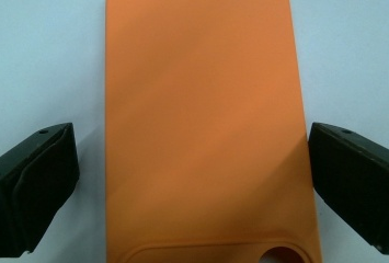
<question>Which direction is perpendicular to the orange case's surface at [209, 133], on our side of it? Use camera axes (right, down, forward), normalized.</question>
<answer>(0.09, -0.15, -0.98)</answer>
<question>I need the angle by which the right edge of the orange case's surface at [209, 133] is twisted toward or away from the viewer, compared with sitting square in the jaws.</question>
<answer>away by 1 degree</answer>
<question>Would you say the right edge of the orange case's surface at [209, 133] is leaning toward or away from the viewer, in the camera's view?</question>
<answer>away</answer>
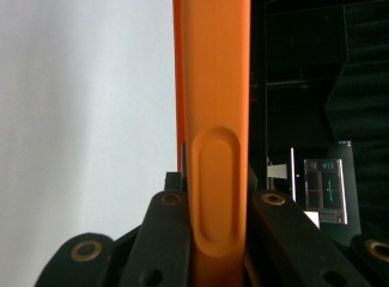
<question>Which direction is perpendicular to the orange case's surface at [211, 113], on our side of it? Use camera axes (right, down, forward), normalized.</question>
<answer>(-0.01, 0.29, -0.96)</answer>
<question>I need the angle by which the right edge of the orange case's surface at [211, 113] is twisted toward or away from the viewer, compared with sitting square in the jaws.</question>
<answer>toward by 2 degrees</answer>
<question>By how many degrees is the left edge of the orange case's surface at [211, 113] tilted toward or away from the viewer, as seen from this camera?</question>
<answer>toward by 3 degrees</answer>
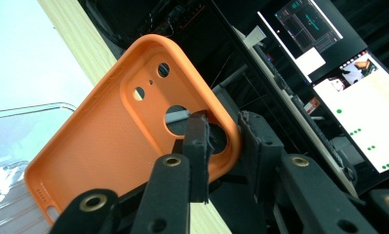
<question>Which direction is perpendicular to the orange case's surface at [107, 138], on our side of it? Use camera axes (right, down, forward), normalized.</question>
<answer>(-0.35, 0.18, -0.92)</answer>
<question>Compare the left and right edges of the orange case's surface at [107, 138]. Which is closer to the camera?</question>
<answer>right</answer>
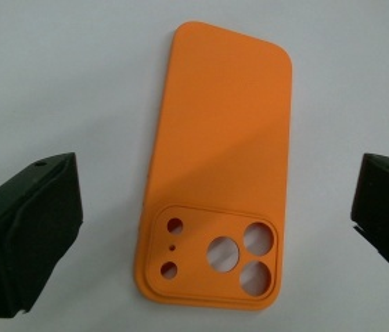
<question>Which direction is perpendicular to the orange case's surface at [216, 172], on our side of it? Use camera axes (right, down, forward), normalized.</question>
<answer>(0.25, -0.22, -0.94)</answer>
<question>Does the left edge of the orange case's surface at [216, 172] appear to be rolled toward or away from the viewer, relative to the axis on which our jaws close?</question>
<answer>toward</answer>
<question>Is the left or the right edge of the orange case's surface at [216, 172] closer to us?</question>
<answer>left</answer>
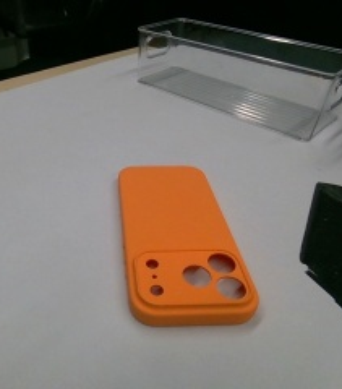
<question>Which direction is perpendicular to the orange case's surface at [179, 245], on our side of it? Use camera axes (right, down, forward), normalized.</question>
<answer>(0.12, -0.82, -0.57)</answer>
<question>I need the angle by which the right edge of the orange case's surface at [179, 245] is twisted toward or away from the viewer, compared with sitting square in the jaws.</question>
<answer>away by 1 degree</answer>
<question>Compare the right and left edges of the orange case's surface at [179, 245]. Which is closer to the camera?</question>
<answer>left</answer>
